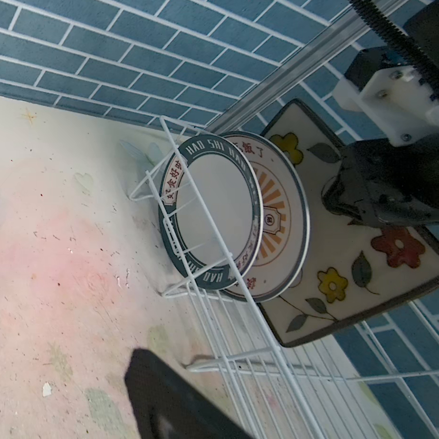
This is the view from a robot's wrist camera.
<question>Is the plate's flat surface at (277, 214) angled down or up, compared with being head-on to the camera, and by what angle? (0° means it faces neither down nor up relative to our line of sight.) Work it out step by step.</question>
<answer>Normal (right, down, forward): x=-0.70, y=0.04, z=-0.71
Result: 2° down</answer>
